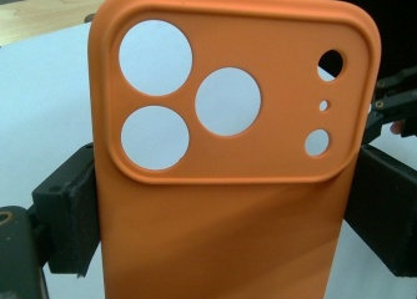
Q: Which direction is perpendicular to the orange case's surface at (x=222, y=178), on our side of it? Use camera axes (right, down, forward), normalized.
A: (0.15, 0.31, -0.94)
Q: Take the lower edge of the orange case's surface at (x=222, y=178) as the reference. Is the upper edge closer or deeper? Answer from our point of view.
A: Closer
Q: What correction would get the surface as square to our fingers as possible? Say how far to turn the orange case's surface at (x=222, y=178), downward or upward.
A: Turn it up by 1°
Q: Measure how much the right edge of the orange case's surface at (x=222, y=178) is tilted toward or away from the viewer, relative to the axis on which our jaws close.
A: Away by 6°
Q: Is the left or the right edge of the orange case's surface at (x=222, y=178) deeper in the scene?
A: Right
